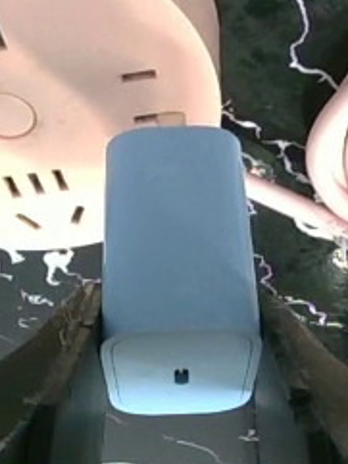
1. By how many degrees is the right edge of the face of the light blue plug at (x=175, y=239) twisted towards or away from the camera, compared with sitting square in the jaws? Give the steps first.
Normal (right, down, forward): x=-0.04, y=-0.49, z=-0.87
Line between the fingertips: x=1.00, y=0.01, z=-0.02
Result: Towards the camera by 1°
